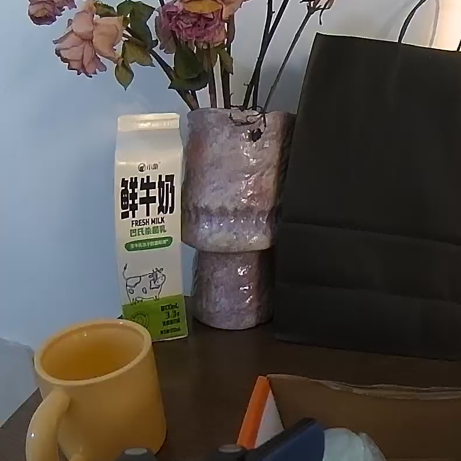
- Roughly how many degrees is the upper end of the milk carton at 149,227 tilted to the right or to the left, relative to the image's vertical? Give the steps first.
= Ends: upper 155,113; lower 157,341
Result: 1 degree to the left.
